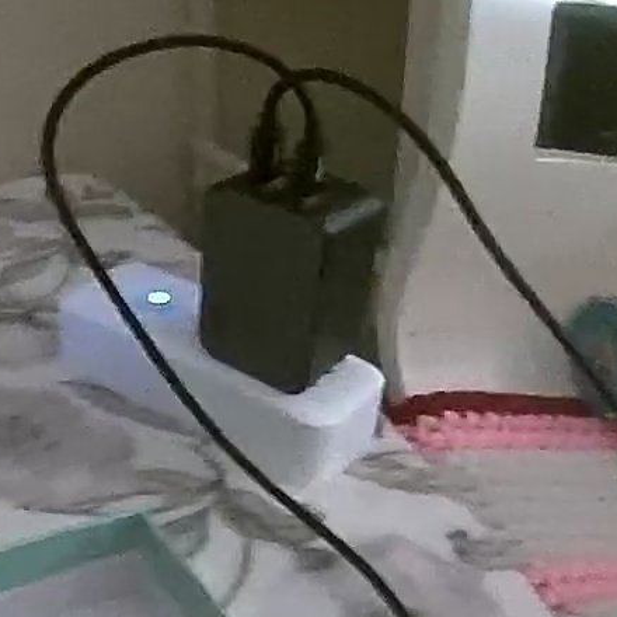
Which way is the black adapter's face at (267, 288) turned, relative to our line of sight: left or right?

Left

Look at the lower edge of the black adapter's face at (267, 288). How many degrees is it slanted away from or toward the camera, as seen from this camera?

26° away from the camera

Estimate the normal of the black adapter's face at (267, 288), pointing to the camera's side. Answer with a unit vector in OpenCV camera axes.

(-0.48, 0.39, -0.79)

